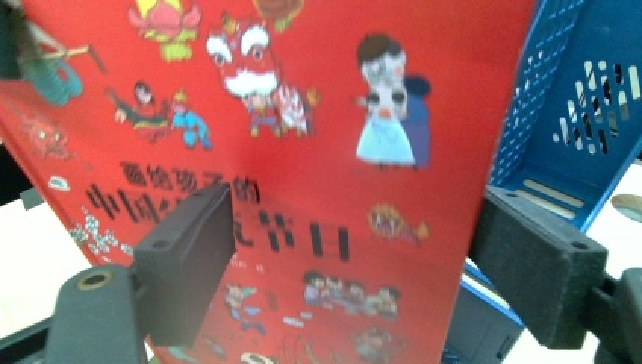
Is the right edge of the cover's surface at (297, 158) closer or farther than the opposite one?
Closer
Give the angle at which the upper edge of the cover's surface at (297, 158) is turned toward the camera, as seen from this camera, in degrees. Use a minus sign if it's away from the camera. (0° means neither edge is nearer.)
32
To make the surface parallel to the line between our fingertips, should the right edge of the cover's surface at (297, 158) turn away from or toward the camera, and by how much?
Turn it 18 degrees away from the camera
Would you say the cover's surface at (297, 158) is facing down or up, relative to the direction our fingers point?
Down
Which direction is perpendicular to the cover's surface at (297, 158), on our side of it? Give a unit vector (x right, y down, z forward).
[-0.31, 0.55, -0.78]
